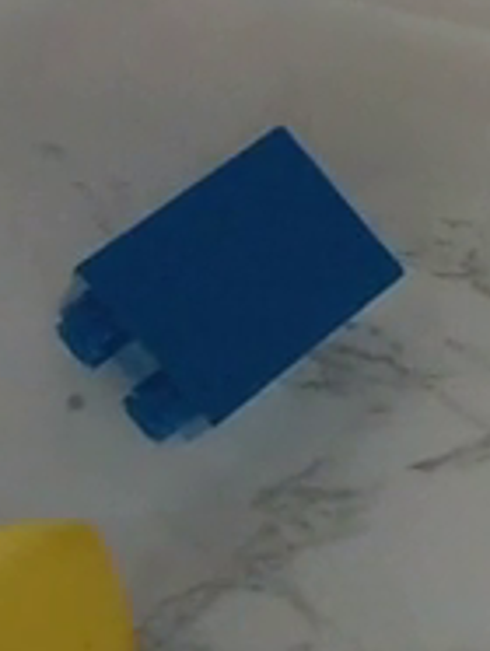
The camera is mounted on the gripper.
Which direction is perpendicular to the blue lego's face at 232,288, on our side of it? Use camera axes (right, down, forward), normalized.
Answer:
[0.15, -0.13, -0.98]
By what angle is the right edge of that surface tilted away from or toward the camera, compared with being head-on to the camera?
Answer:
8 degrees away from the camera.
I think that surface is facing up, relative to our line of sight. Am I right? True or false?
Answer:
True.
